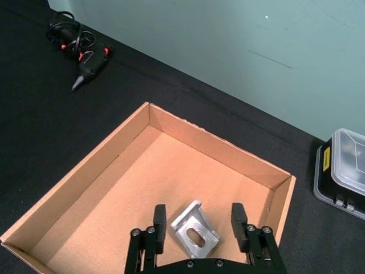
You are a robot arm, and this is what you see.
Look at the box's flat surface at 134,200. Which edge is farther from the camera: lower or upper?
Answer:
Upper.
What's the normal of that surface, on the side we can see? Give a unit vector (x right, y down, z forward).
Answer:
(0.14, -0.62, -0.77)
